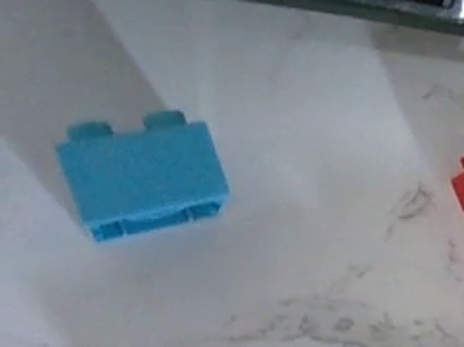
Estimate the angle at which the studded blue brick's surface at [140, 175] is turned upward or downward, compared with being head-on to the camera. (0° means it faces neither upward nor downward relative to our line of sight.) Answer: up by 13 degrees
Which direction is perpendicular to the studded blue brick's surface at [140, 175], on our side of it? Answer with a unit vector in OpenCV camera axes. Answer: (0.08, -0.23, -0.97)
